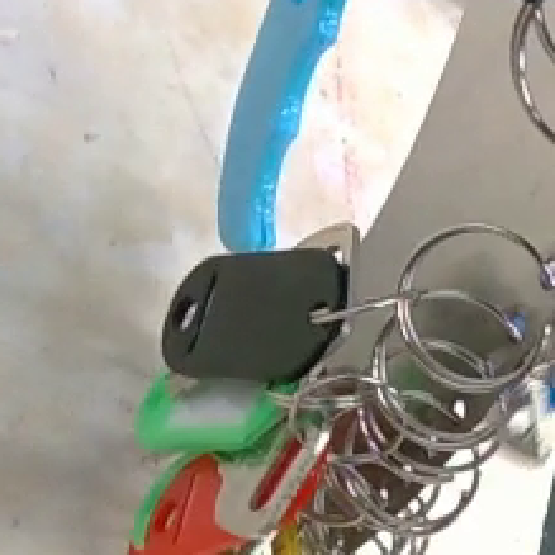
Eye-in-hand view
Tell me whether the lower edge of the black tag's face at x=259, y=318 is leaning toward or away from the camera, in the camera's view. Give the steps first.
Normal (right, down, forward): (-0.77, -0.36, -0.53)
Result: Toward.
